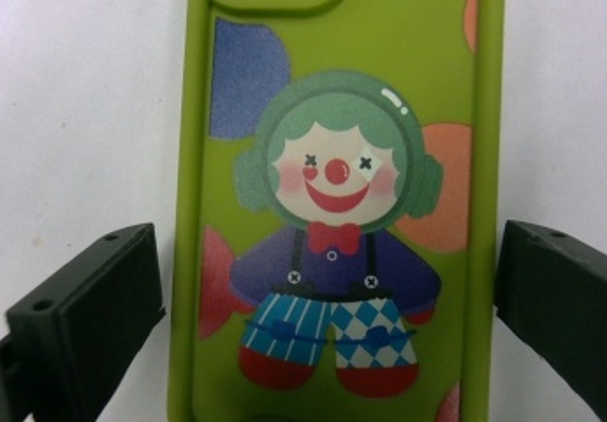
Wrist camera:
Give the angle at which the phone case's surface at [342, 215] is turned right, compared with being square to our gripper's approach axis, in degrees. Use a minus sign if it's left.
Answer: -4
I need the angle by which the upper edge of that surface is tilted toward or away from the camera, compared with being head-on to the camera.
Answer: 0 degrees
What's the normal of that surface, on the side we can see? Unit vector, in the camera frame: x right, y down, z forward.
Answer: [-0.05, -0.02, -1.00]
